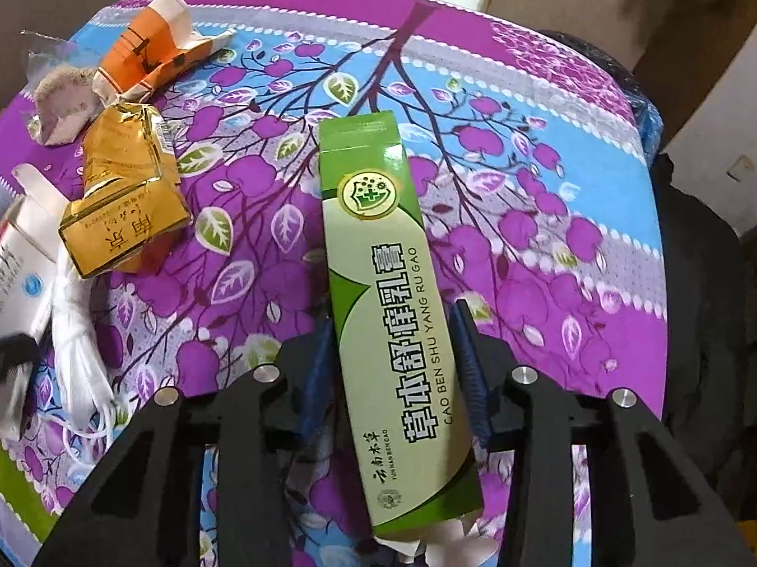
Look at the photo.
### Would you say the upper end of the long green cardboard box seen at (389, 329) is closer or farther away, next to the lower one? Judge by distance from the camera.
farther away

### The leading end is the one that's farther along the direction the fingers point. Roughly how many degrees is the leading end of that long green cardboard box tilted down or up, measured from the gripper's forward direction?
up by 41°

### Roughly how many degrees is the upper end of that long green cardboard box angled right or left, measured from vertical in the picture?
left by 11°

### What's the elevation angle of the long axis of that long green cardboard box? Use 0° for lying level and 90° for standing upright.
6°

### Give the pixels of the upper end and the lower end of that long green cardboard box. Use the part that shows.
(353, 115) and (433, 537)

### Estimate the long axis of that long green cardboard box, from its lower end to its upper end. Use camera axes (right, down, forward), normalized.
(-0.16, -0.90, 0.40)

